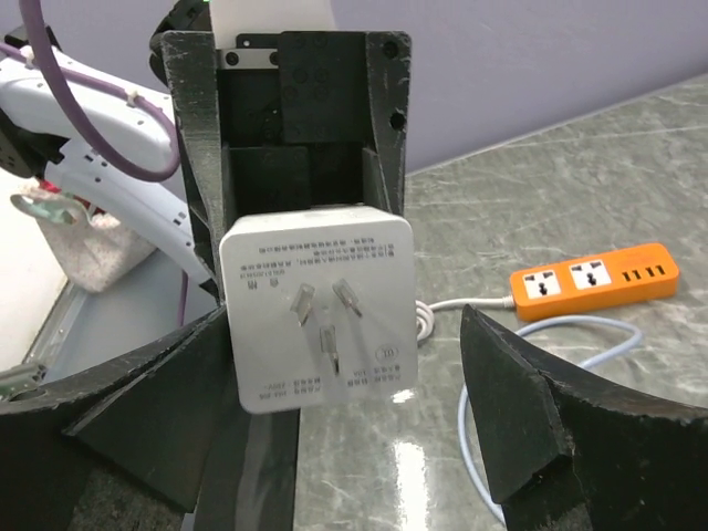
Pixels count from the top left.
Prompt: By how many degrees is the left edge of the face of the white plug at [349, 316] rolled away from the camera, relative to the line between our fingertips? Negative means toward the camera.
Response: -10

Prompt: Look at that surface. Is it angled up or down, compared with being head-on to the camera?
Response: Down

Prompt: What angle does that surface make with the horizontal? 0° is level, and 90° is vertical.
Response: 58°

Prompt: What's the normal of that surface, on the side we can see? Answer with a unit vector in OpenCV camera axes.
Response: (0.15, 0.13, -0.98)

